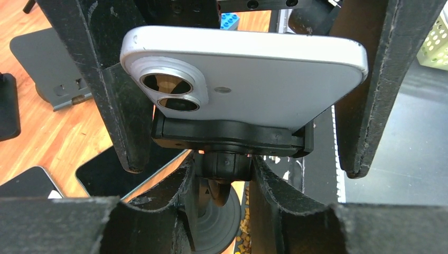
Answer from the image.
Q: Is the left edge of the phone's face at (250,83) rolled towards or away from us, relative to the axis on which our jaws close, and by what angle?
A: 3° away
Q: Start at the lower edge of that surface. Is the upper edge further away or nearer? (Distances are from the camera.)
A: Nearer
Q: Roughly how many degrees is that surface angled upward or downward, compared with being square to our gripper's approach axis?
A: 22° down
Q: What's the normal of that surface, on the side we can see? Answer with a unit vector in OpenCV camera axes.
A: (-0.06, 0.95, -0.29)
